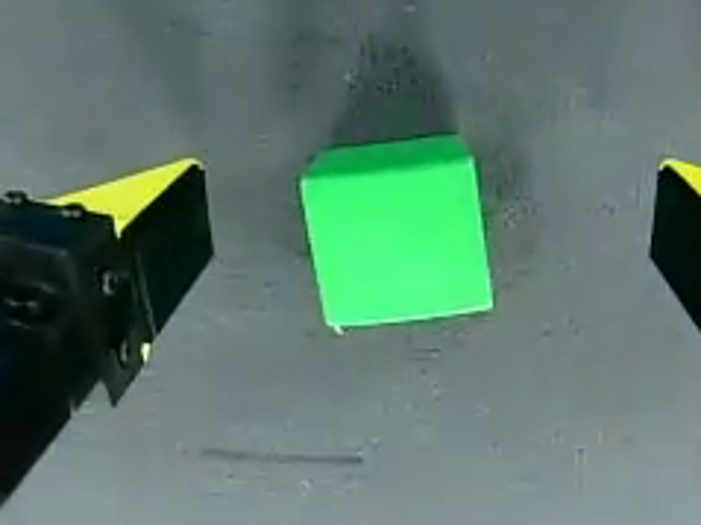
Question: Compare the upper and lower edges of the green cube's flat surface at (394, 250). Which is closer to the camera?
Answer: Upper.

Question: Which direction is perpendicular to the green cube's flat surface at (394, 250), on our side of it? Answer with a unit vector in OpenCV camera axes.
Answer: x=-0.11, y=0.33, z=-0.94

